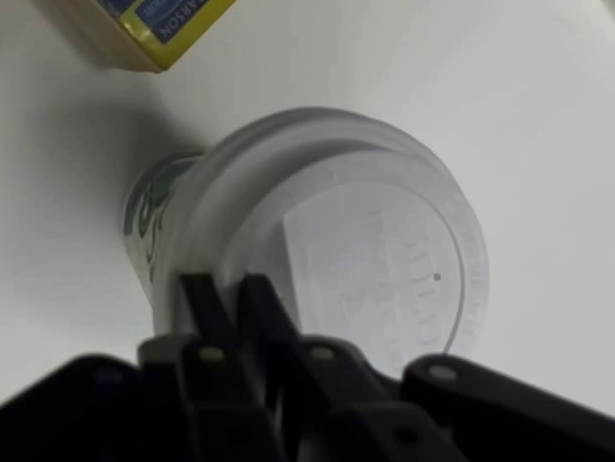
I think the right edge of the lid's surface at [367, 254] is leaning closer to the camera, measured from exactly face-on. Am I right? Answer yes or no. No
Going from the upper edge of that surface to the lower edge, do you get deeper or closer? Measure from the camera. Deeper
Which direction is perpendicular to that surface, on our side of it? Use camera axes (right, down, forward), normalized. (0.43, 0.17, -0.89)
